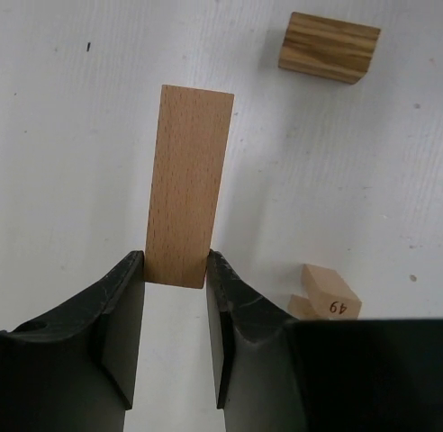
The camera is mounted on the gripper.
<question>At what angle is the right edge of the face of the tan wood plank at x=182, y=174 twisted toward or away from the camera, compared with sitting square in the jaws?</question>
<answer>toward the camera by 4 deg</answer>
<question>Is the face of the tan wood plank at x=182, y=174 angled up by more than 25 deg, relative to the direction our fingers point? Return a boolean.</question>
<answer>true</answer>
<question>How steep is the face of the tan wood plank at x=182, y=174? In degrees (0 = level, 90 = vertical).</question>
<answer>12 deg</answer>
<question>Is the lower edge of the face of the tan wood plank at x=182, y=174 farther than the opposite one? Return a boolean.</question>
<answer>true</answer>
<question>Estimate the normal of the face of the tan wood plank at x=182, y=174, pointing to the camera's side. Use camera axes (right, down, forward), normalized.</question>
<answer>[0.03, 0.26, -0.96]</answer>
